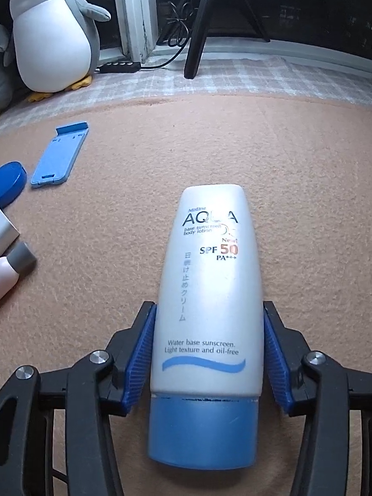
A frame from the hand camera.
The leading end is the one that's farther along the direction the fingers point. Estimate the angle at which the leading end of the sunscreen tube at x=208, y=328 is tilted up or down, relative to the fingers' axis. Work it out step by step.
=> Ends: upper x=212, y=183; lower x=203, y=469
Axis, lower to upper (right, down, forward): [0.07, -0.86, 0.50]
Fingers: [0.08, -0.29, 0.96]
Result: 43° up
